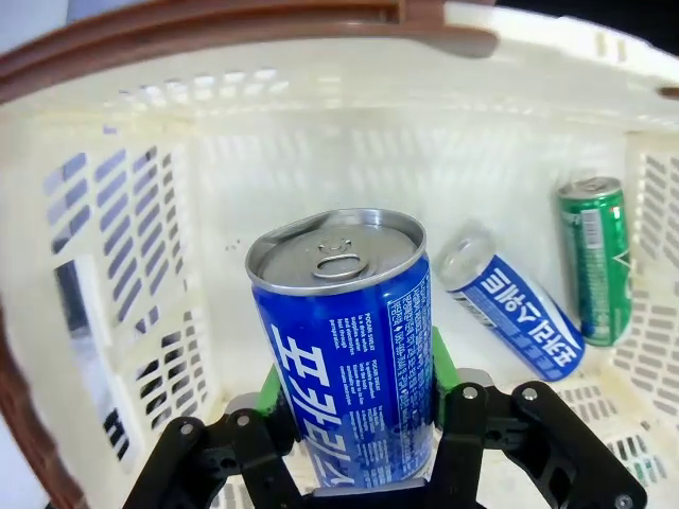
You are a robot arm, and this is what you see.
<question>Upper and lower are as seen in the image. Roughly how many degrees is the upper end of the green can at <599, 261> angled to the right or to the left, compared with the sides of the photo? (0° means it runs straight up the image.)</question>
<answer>left by 6 deg</answer>
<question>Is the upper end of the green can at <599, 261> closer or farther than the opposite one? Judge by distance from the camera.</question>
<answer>closer</answer>
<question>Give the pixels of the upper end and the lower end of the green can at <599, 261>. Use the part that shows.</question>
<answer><587, 178> and <604, 346></answer>
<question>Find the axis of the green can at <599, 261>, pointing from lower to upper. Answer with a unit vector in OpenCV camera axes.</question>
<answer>(-0.31, -0.93, -0.21)</answer>
